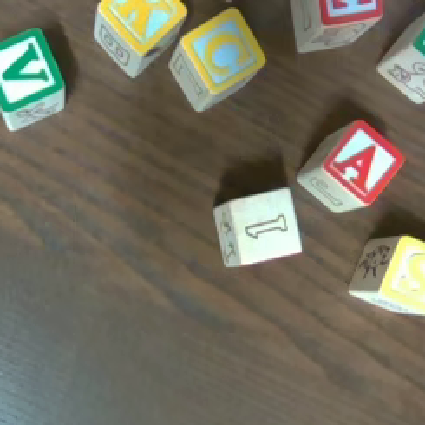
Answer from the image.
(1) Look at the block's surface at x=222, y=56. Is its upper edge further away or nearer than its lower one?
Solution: Further away
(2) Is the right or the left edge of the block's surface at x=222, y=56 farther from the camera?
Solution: Right
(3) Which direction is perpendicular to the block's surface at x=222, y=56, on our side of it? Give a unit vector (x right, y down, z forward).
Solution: (0.25, -0.09, -0.96)
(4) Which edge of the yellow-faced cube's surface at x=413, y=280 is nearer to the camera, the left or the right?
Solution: Left
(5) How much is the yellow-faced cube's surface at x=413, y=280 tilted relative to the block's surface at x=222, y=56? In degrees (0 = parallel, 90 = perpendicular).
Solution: 1°
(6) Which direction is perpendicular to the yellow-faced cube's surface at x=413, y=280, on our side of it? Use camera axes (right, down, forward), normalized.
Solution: (0.23, -0.09, -0.97)
